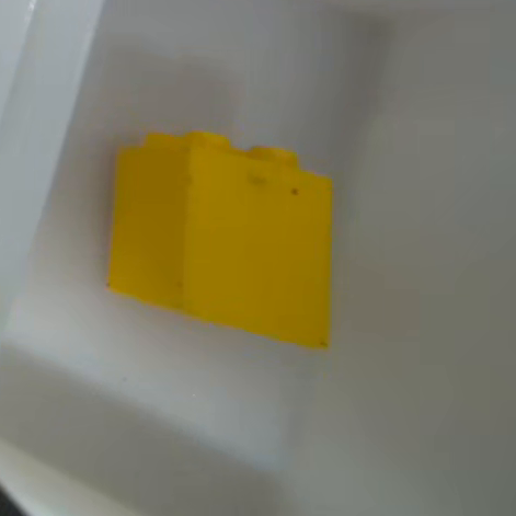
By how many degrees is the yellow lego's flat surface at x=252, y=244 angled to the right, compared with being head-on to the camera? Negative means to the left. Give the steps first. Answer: Normal (right, down, forward): x=0.56, y=0.04, z=-0.83
Result: 34
